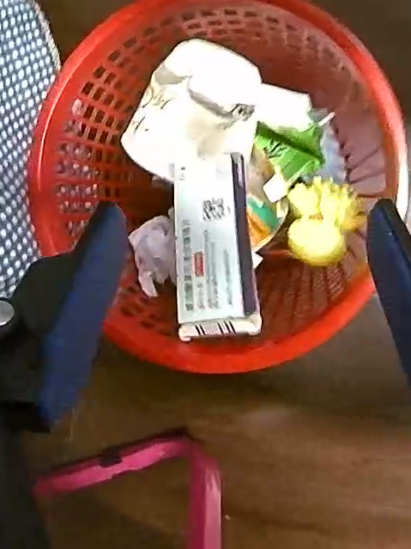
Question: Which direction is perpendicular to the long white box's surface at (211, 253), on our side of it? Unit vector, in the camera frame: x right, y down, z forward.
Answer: [-0.25, -0.33, -0.91]

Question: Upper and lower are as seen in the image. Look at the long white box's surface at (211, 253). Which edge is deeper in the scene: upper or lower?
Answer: The upper edge.

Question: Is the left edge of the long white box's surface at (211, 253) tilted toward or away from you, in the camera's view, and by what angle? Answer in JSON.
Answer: {"direction": "away", "degrees": 15}

